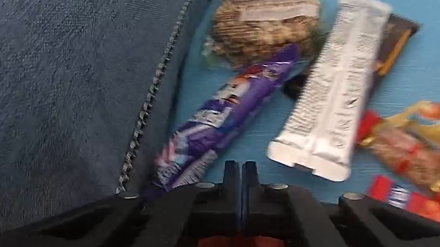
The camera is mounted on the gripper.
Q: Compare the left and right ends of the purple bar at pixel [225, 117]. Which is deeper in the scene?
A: Right.
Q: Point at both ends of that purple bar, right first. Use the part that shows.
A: [298, 45] and [151, 189]
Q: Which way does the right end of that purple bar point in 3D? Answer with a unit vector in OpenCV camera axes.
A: [0.62, -0.62, 0.48]
